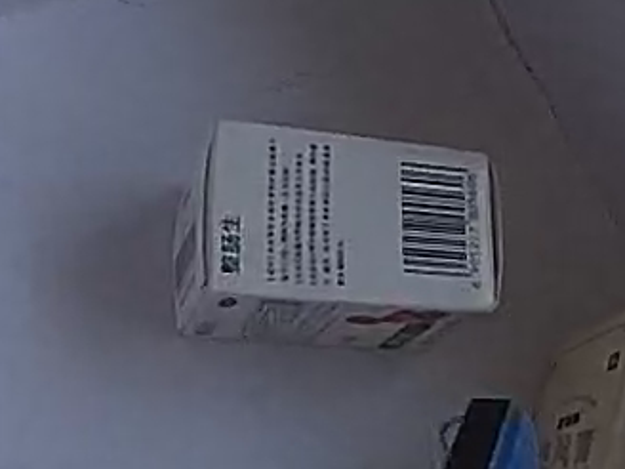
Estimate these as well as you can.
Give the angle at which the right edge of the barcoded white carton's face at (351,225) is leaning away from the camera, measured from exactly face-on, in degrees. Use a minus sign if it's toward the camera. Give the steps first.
Normal (right, down, forward): x=0.24, y=-0.31, z=-0.92
Result: 17

